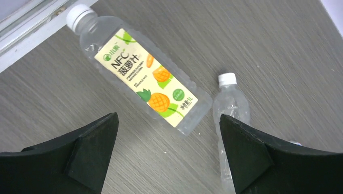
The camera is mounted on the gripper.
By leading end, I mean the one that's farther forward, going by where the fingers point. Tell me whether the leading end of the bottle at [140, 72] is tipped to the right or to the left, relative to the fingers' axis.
left
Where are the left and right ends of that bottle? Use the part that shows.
[71, 9] and [197, 124]
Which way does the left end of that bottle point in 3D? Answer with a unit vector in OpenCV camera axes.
(-0.73, -0.67, -0.13)
